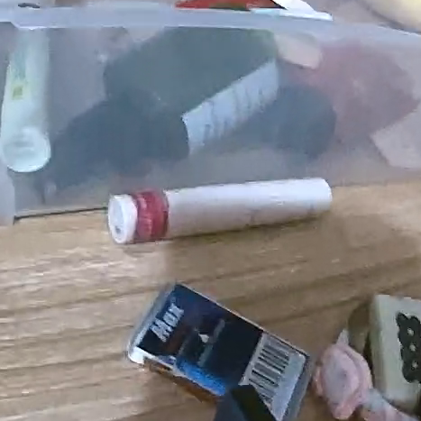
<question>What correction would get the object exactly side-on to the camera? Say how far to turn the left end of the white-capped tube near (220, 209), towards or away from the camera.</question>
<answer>turn it 32° away from the camera</answer>
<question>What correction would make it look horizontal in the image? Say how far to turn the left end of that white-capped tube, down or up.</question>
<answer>turn it 8° up</answer>
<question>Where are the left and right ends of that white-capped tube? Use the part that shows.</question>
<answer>(108, 225) and (331, 194)</answer>
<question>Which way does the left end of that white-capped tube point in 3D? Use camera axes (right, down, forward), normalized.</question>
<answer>x=-0.86, y=0.12, z=-0.49</answer>
